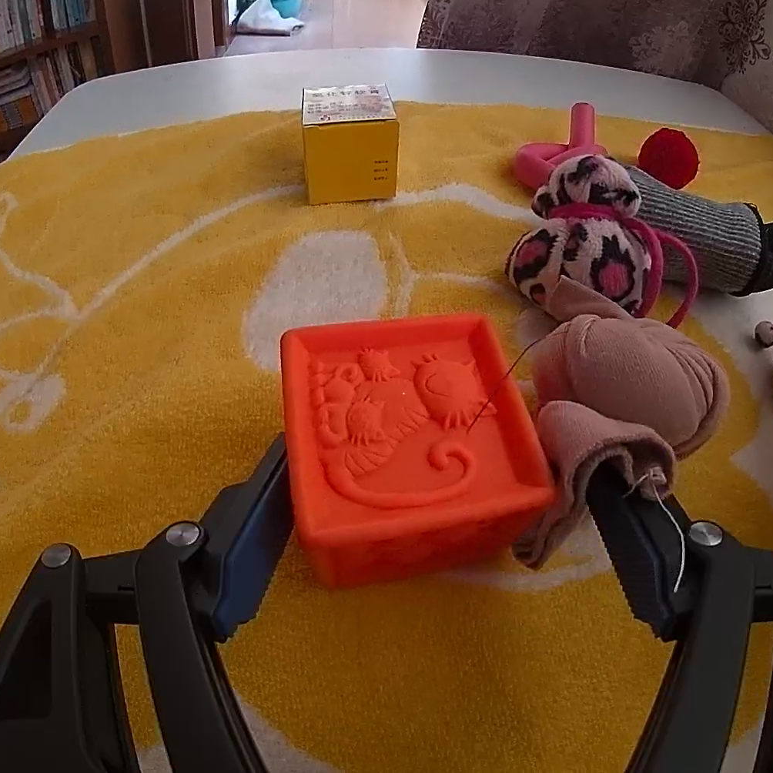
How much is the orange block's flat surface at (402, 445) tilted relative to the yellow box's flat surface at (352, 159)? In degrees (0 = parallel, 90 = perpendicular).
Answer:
85°
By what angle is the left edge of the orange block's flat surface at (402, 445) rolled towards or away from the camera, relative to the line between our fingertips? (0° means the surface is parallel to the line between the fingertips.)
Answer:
8° towards the camera
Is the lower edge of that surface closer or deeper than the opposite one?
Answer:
closer
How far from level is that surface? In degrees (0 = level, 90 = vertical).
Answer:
2°
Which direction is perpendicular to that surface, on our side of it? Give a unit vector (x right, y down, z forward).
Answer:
x=0.05, y=-0.51, z=-0.86
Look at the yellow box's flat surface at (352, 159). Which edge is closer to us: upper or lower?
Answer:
the upper edge
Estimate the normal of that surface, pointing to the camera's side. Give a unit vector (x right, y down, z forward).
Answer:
x=0.16, y=0.80, z=-0.58
